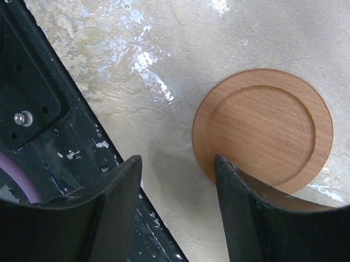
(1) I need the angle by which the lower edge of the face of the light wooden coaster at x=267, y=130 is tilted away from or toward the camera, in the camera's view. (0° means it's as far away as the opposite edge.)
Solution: 8 deg away from the camera
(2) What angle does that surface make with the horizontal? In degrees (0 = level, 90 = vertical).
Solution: 2 deg
